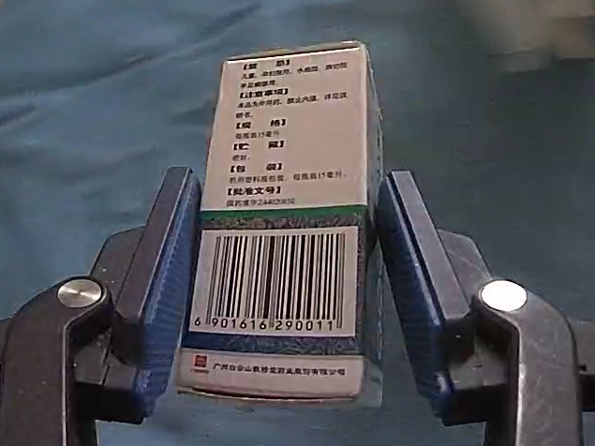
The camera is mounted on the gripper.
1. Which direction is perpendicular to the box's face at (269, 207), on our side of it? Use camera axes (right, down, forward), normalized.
[-0.21, -0.38, -0.90]
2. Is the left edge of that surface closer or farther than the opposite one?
farther
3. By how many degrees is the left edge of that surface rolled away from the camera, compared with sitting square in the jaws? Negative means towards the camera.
14
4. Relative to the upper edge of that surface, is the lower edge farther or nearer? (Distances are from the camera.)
nearer
